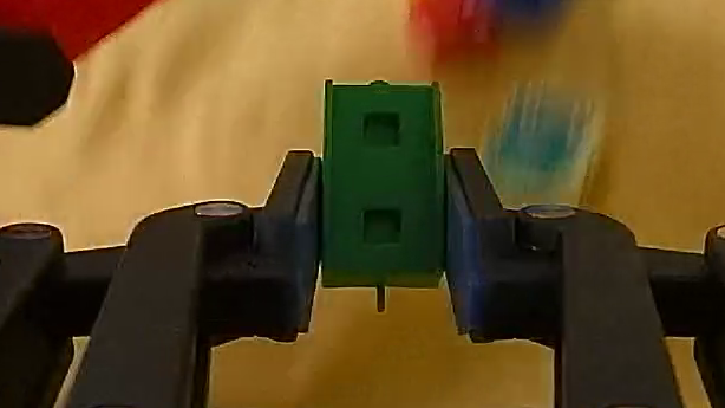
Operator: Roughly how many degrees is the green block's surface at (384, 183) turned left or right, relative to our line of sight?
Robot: 2 degrees right
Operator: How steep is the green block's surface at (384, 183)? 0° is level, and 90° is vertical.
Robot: 13 degrees
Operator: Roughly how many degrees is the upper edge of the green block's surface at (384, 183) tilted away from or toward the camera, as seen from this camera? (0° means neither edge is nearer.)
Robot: 19 degrees away
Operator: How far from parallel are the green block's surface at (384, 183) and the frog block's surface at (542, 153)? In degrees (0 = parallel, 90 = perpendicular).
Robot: 16 degrees
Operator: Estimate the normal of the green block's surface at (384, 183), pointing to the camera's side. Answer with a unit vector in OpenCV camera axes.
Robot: [0.01, -0.30, -0.95]
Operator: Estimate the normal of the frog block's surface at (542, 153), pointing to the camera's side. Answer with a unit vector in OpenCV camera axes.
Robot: [-0.17, -0.50, -0.85]
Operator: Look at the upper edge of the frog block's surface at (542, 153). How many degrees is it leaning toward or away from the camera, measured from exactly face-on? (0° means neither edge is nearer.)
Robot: 33 degrees away
